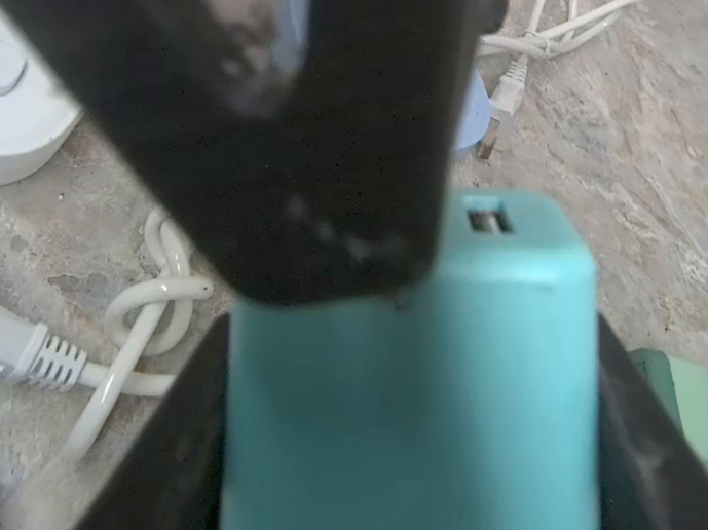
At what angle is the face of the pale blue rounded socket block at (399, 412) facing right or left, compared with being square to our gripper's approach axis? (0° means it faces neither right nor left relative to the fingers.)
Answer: 2 degrees left
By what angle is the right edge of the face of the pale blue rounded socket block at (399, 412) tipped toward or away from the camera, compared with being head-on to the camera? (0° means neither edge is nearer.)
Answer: 1 degree toward
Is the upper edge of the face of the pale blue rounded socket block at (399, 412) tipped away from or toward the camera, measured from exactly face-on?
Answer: toward
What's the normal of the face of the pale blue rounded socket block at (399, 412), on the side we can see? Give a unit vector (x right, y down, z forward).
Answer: x=-0.07, y=0.30, z=-0.95
